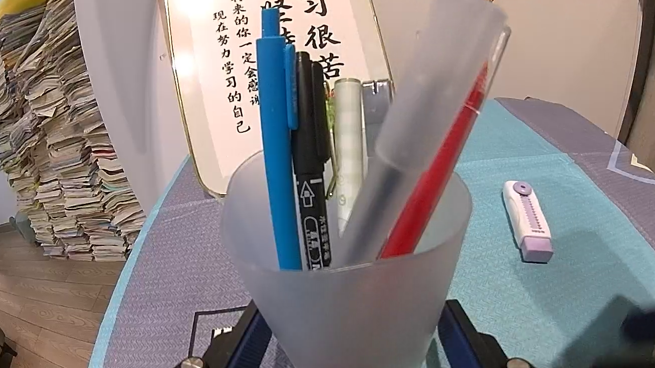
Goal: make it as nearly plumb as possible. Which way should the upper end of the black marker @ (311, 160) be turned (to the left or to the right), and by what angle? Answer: Turn it left by 8°.
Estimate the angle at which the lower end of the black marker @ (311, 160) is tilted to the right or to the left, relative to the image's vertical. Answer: Right by 1°.
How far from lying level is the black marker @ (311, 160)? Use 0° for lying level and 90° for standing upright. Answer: 63°.
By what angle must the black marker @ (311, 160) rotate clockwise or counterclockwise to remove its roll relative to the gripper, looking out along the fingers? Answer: Turn it CW by 1°.
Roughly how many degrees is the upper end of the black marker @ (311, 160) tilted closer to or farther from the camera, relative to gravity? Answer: Farther by 26°.
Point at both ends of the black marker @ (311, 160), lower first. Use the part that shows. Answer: (316, 269) and (310, 51)
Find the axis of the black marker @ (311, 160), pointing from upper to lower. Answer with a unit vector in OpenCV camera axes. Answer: x=0.03, y=0.99, z=0.13
